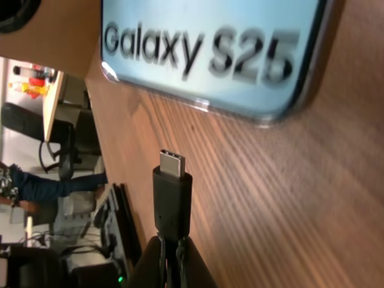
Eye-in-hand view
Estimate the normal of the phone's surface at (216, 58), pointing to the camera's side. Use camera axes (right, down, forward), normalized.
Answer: x=-0.67, y=0.17, z=-0.72
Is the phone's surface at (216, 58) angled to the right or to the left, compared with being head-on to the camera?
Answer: To the left
